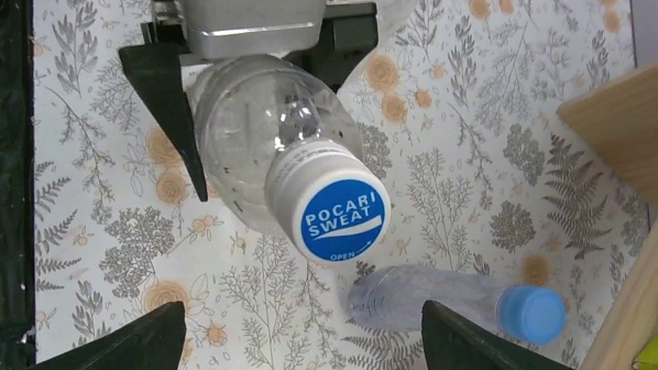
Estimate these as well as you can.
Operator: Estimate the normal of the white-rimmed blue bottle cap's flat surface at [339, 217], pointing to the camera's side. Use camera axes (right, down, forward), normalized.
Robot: x=0.35, y=0.35, z=-0.87
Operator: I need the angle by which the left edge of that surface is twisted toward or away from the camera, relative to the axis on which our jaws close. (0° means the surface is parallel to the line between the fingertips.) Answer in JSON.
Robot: {"direction": "toward", "degrees": 18}
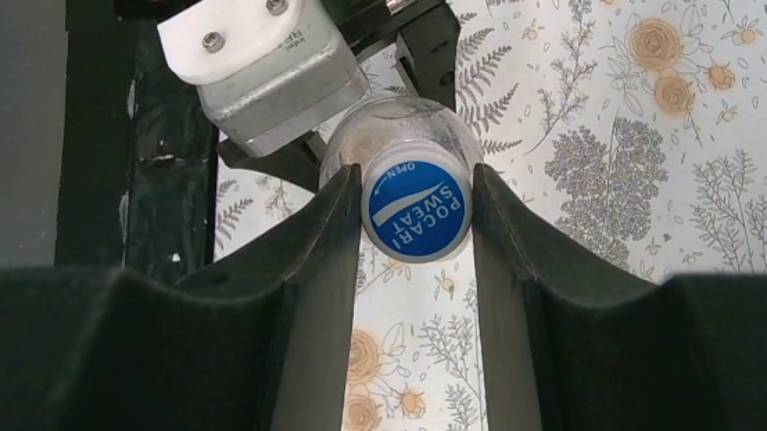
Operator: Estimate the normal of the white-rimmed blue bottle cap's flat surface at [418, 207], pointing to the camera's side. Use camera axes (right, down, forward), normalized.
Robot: x=-0.01, y=0.31, z=-0.95
